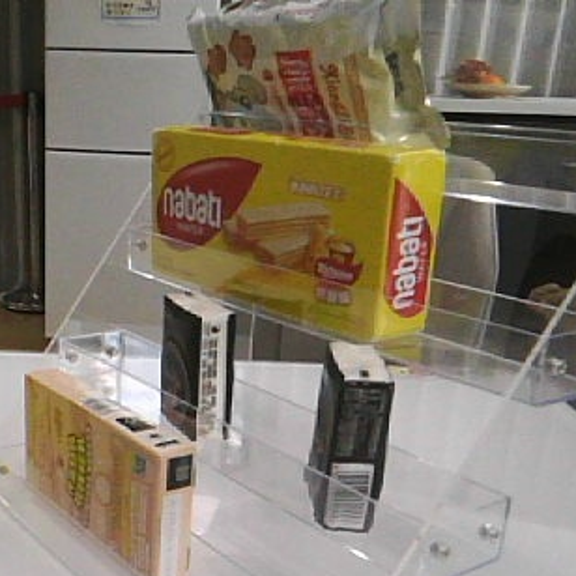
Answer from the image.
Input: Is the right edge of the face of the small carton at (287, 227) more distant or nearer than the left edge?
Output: nearer
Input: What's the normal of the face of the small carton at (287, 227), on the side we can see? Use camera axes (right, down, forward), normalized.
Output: x=-0.74, y=0.12, z=-0.67
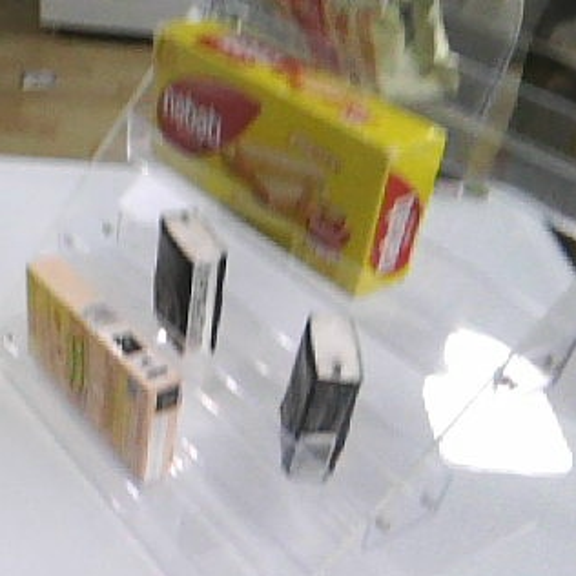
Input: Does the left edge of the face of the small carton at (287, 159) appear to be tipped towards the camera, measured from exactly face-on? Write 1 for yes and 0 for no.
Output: 0
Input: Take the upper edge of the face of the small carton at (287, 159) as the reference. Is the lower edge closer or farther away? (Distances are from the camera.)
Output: farther away
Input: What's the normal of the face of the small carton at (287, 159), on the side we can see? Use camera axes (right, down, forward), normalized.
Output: x=-0.75, y=0.29, z=-0.59
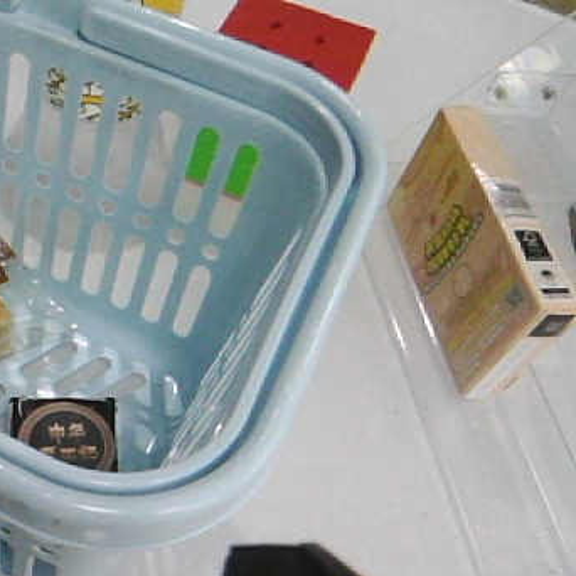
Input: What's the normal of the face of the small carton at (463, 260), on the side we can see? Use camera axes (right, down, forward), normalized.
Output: x=-0.92, y=-0.02, z=-0.39
